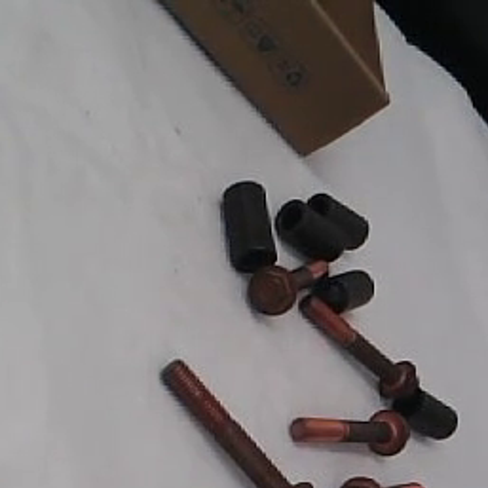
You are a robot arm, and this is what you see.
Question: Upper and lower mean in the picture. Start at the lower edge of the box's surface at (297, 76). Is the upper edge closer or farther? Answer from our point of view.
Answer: closer

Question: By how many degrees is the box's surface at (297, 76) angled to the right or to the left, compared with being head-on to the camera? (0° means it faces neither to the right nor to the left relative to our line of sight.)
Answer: 3 deg to the right

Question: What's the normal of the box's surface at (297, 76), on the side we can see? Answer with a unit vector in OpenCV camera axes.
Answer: [0.00, 0.70, -0.71]

